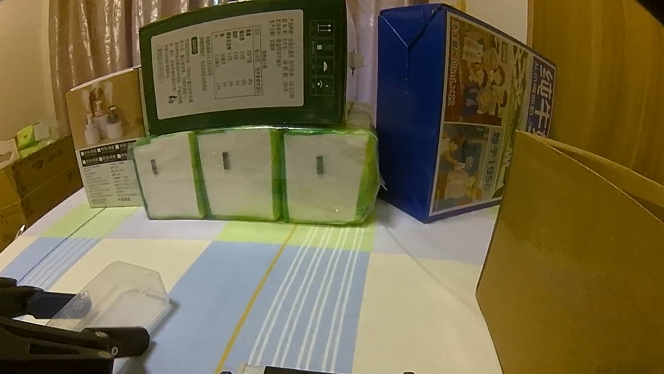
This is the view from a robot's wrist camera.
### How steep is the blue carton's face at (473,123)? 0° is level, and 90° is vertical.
88°

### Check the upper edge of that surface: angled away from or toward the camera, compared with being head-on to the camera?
Toward

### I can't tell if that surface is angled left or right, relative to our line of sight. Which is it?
Right

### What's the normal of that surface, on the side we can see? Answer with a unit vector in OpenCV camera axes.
[0.52, 0.29, -0.81]

